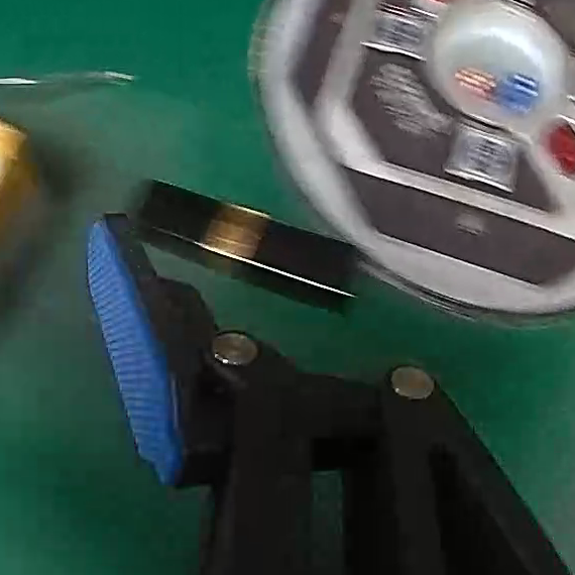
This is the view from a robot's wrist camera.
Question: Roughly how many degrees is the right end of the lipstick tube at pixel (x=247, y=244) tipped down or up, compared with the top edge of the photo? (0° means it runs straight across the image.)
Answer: Down by 21 deg

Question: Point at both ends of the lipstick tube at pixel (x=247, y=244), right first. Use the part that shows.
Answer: (x=356, y=286) and (x=137, y=201)

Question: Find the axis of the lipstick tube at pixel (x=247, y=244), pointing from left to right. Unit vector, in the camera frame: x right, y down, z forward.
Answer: x=0.92, y=0.38, z=-0.07

